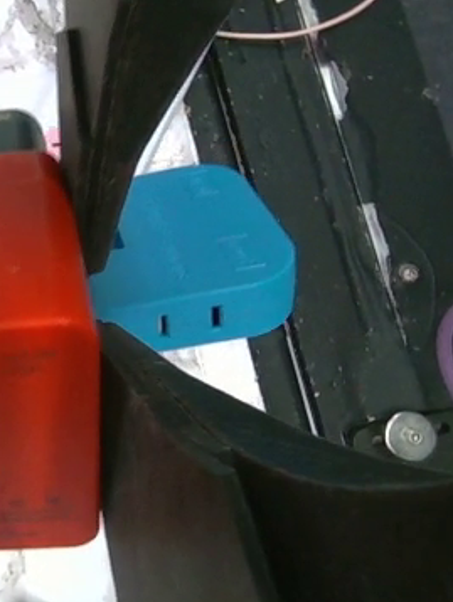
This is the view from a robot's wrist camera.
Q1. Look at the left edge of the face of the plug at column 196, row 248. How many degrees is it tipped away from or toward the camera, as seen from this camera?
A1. 6° toward.

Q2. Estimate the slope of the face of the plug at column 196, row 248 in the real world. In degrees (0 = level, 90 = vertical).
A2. 40°.

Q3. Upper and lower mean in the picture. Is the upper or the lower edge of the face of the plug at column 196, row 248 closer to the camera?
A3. Lower.

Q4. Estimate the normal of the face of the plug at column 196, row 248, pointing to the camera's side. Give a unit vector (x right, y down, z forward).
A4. x=0.11, y=-0.67, z=-0.74

